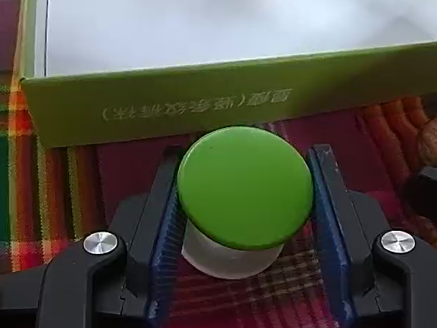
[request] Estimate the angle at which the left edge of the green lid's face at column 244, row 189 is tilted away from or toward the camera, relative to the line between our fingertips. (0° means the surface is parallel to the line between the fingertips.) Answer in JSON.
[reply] {"direction": "toward", "degrees": 9}
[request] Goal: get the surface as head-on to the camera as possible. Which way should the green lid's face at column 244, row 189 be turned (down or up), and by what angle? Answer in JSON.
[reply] {"turn": "down", "degrees": 25}
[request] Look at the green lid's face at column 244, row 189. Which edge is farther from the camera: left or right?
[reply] Right
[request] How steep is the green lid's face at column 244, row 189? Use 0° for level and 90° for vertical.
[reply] 2°
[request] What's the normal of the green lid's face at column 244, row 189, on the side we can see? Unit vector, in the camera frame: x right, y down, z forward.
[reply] x=0.11, y=-0.46, z=-0.88
